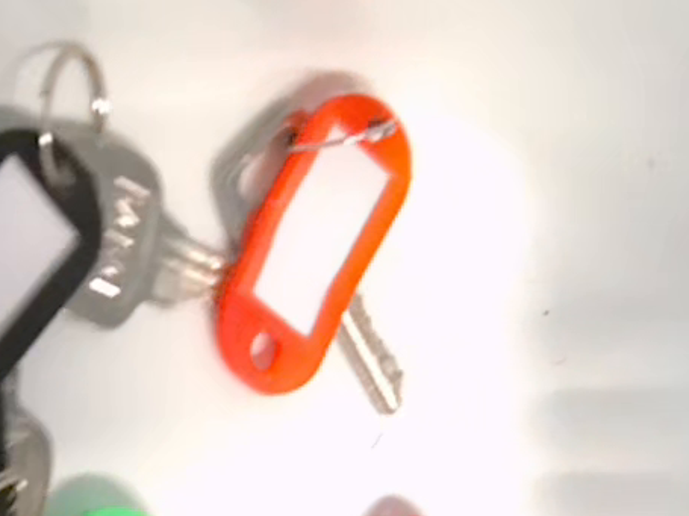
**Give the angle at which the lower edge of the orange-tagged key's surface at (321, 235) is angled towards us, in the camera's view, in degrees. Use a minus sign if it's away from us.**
1

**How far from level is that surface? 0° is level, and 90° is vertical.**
2°

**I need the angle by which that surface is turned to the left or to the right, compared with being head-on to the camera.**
40° right

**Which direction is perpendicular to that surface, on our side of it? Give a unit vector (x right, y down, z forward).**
[0.66, 0.01, -0.75]

